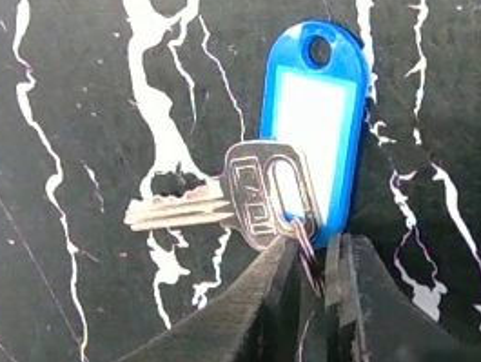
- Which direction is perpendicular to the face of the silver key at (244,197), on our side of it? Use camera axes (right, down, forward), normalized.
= (-0.56, 0.31, -0.77)
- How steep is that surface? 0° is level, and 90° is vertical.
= 5 deg
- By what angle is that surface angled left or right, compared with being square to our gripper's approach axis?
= 31 deg left
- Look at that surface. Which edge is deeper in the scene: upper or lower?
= lower
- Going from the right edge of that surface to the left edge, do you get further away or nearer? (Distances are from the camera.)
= further away
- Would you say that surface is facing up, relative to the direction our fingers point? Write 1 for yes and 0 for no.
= 1
